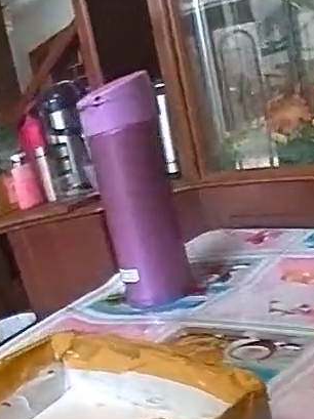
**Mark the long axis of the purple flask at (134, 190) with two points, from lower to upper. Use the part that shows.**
(165, 303) and (105, 80)

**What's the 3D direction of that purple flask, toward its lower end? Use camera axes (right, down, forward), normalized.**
[0.25, 0.96, 0.15]

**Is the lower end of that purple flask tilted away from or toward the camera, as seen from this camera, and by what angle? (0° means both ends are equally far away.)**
6° away from the camera

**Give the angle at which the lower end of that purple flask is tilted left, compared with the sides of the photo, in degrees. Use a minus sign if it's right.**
-15

